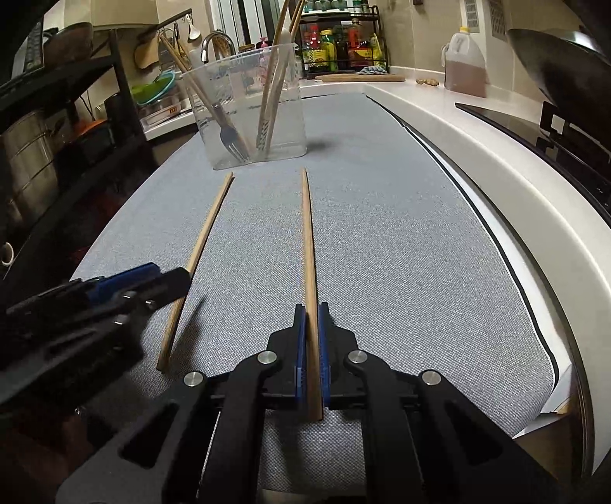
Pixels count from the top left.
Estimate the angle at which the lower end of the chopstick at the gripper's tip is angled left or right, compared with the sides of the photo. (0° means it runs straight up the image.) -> 2 deg right.
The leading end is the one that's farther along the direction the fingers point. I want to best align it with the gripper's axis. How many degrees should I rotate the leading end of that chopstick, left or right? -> Turn it 2 deg right.
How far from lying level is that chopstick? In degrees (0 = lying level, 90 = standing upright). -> 2 deg.
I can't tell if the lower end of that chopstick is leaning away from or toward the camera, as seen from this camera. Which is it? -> Toward.
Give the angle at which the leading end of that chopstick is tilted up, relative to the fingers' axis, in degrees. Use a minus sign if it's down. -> 29
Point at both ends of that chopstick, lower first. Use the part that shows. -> x=316, y=420 and x=305, y=168
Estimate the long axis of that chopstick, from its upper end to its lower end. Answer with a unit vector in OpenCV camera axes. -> x=0.02, y=0.68, z=-0.73
